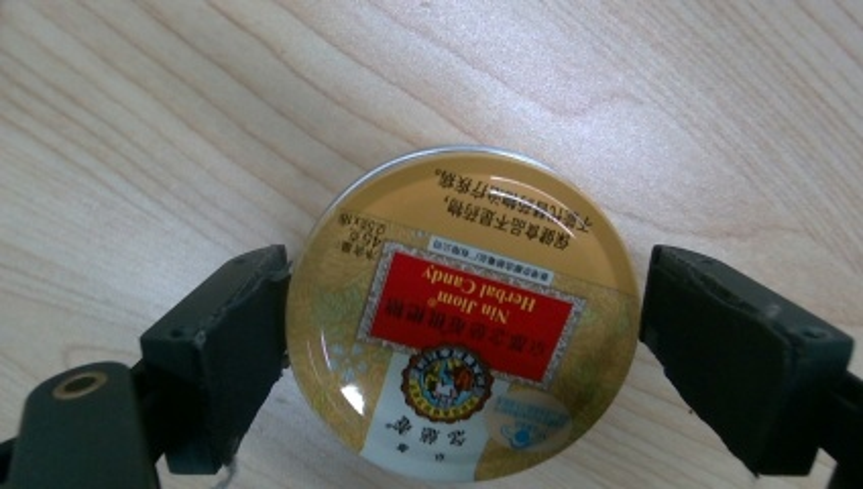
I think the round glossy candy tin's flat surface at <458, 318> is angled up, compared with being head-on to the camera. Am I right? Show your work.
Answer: Normal (right, down, forward): (0.01, 0.22, -0.98)
Result: nope
